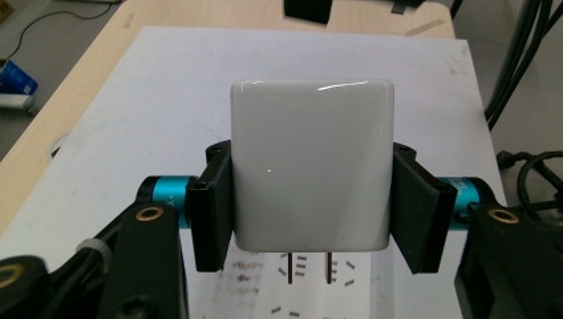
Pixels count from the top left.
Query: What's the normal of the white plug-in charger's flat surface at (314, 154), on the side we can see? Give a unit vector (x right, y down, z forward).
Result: x=0.02, y=0.11, z=-0.99
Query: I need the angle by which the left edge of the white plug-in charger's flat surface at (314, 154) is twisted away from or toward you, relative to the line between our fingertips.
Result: toward by 1 degree
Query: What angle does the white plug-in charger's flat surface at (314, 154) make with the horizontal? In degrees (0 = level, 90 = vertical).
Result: 39 degrees
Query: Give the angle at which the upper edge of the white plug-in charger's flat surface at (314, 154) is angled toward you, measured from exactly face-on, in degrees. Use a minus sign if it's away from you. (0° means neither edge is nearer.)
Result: 6
